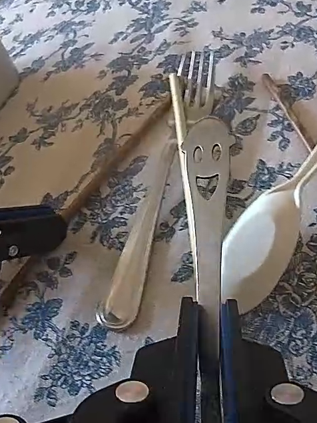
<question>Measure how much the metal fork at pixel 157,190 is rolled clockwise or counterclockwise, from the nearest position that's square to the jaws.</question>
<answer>18 degrees clockwise.</answer>
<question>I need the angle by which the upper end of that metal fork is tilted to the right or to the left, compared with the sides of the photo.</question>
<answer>19 degrees to the right.</answer>
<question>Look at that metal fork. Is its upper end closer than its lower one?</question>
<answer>No.</answer>
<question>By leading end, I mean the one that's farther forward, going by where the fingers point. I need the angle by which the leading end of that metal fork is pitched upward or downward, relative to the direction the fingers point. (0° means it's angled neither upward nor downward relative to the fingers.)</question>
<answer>45 degrees upward.</answer>
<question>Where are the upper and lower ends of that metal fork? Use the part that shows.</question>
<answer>207,51 and 111,330</answer>
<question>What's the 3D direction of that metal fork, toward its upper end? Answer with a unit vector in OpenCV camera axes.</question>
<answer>x=0.28, y=-0.84, z=0.46</answer>
